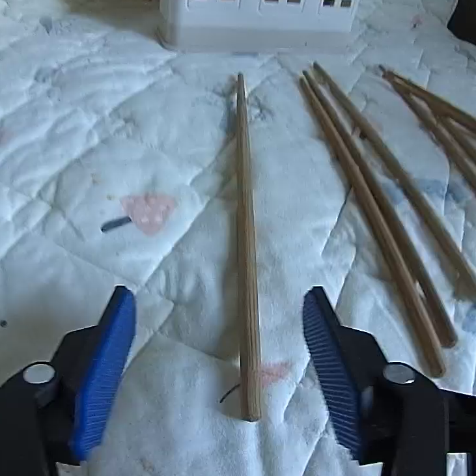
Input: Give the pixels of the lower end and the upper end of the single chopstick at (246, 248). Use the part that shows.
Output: (250, 422) and (239, 73)
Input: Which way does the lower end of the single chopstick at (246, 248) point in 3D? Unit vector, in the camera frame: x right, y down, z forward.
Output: x=0.01, y=0.77, z=-0.63
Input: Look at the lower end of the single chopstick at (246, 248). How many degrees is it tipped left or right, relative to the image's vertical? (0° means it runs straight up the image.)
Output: right by 2 degrees
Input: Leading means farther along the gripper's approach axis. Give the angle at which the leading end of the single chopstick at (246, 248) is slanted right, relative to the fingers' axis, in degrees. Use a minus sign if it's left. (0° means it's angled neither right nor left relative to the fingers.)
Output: 1
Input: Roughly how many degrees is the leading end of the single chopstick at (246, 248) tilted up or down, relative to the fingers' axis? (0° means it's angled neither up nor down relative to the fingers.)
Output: up by 29 degrees
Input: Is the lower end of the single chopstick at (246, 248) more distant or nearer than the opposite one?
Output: nearer
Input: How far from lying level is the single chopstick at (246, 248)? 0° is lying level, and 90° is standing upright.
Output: 1 degree
